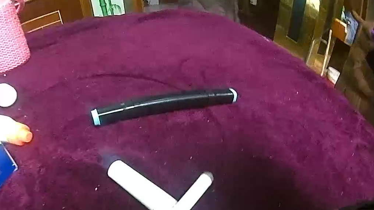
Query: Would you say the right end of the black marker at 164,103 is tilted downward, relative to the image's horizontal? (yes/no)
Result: No
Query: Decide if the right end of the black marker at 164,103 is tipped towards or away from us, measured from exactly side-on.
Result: Away from us
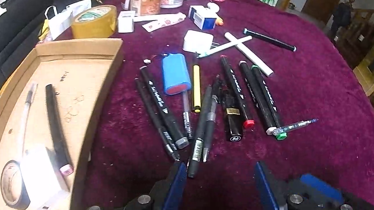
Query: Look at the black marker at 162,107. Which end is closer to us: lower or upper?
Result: The lower end
